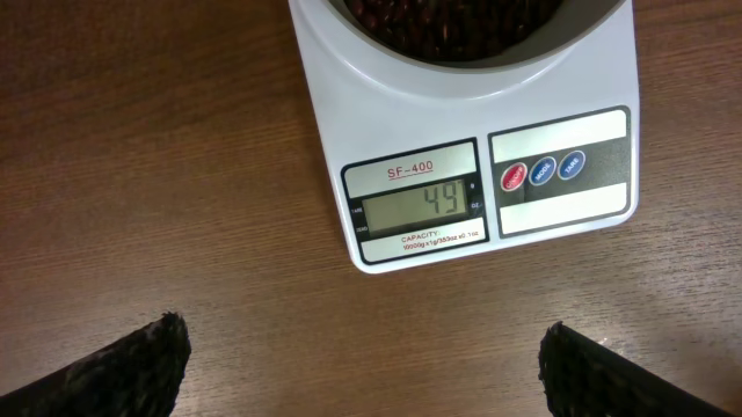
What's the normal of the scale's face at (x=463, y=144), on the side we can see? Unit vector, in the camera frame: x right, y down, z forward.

(0.00, 0.29, -0.96)

